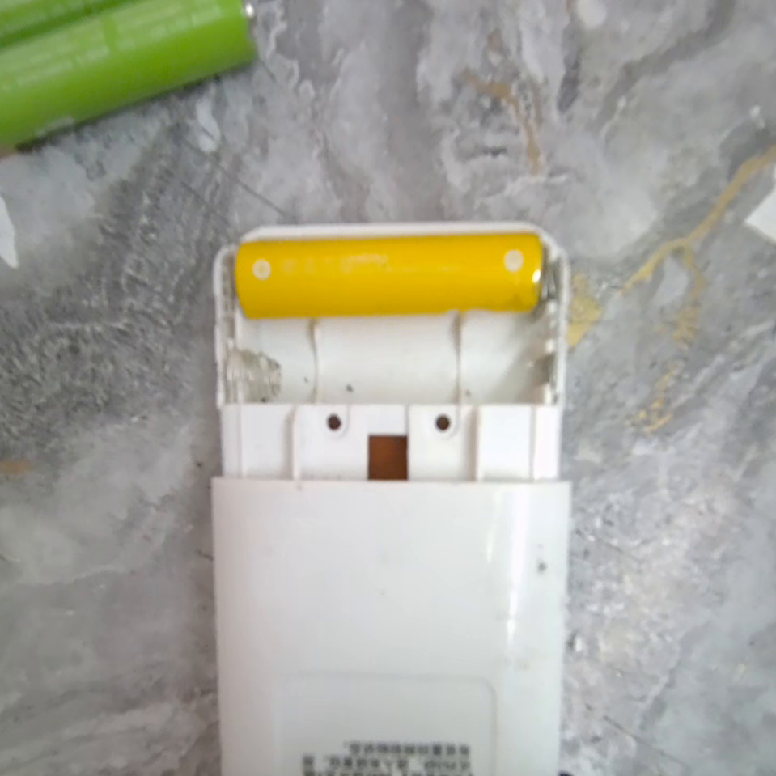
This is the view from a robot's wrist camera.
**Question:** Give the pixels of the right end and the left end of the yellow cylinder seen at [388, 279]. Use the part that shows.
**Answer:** [542, 276] and [235, 282]

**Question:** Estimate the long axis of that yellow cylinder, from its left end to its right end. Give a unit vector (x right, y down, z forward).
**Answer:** [1.00, -0.01, -0.07]

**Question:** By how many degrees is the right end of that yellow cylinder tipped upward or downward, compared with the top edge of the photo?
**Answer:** 1° up

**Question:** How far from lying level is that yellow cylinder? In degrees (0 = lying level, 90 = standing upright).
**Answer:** 4°

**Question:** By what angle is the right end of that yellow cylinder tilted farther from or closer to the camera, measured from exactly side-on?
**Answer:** 4° closer

